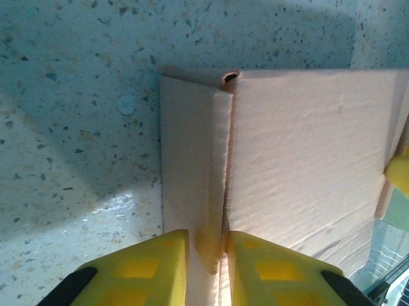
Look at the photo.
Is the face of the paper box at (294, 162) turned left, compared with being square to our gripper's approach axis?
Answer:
no
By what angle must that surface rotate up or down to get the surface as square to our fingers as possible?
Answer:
turn it 6° down
